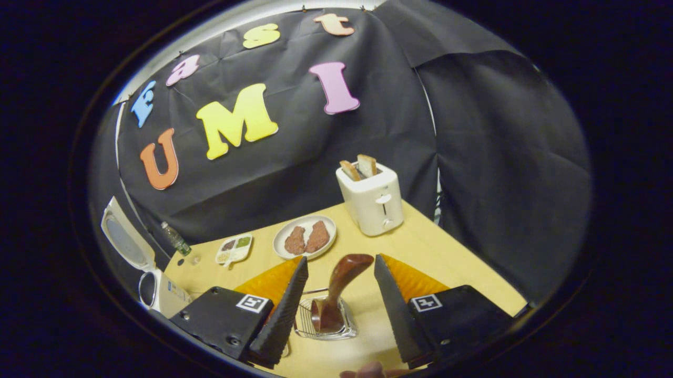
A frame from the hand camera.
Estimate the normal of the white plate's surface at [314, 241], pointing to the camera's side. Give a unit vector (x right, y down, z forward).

x=-0.28, y=-0.87, z=-0.41

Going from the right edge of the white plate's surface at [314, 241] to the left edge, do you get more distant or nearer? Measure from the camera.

More distant

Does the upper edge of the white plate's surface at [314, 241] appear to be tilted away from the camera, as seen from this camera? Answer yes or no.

Yes

